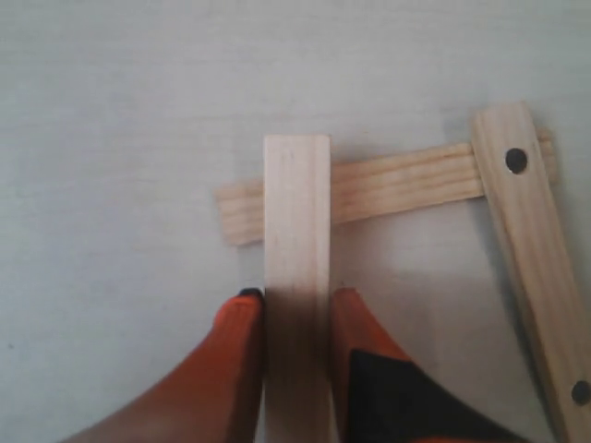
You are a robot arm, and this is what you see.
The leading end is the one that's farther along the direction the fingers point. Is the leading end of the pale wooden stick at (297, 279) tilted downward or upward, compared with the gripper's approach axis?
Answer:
upward
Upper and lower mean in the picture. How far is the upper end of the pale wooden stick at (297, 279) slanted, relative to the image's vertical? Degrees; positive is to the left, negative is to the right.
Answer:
0
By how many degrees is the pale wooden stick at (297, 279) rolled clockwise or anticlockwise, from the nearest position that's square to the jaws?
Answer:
0°
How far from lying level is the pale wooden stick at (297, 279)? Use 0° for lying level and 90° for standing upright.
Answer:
3°
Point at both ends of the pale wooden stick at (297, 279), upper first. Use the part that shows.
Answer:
(297, 135) and (297, 442)
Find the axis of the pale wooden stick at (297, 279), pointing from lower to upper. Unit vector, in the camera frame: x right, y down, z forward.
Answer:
x=0.00, y=-1.00, z=0.00
